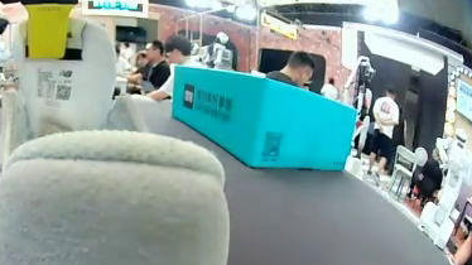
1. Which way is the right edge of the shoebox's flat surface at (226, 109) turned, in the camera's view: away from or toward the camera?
Toward the camera.
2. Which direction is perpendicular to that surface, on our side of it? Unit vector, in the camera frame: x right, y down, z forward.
[-0.81, -0.06, -0.59]
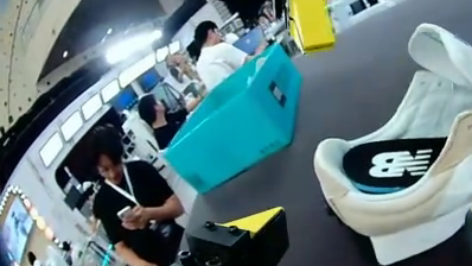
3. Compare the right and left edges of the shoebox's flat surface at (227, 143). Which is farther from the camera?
The left edge.
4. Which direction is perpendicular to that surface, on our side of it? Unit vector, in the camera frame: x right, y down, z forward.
[-0.24, 0.56, -0.79]
